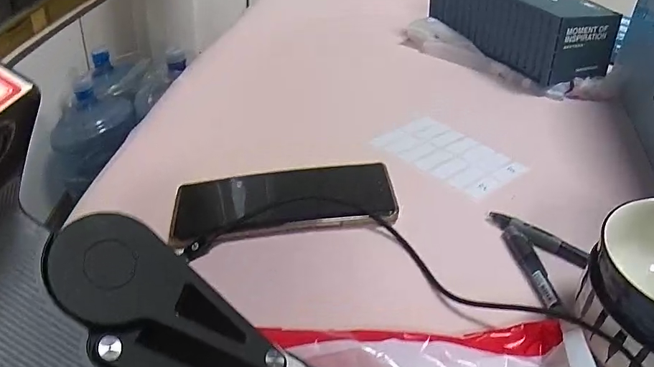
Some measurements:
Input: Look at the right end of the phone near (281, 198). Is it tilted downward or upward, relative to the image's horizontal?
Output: Up.
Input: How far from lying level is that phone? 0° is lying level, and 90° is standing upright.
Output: 0 degrees.
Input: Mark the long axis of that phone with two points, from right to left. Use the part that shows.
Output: (397, 184) and (167, 221)
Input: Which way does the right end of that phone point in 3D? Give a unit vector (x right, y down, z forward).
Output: (0.99, -0.10, 0.13)
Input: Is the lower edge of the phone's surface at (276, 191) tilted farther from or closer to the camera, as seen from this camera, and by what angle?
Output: Closer by 54 degrees.
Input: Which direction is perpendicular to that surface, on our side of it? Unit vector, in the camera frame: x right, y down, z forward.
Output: (-0.01, -0.82, -0.58)
